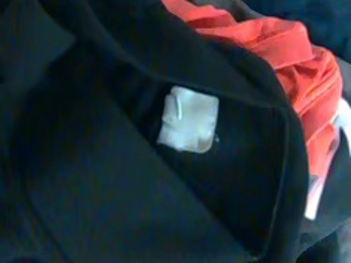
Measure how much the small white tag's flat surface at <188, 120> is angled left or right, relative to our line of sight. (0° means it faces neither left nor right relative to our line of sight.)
10 deg right

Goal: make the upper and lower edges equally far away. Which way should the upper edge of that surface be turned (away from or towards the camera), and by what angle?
turn it 5 deg towards the camera

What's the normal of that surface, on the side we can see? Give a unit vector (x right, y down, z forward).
[0.14, -0.07, -0.99]

